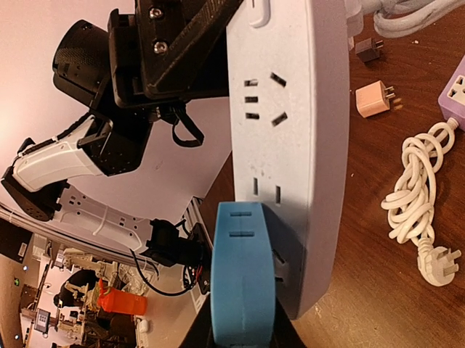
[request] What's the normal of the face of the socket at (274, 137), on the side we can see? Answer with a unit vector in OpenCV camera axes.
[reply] x=-0.77, y=0.23, z=-0.59
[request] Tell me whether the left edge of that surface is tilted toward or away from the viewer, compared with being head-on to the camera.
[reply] away from the viewer
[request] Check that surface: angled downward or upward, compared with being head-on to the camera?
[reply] downward
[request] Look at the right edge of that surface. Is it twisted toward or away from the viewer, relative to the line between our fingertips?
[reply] toward the viewer
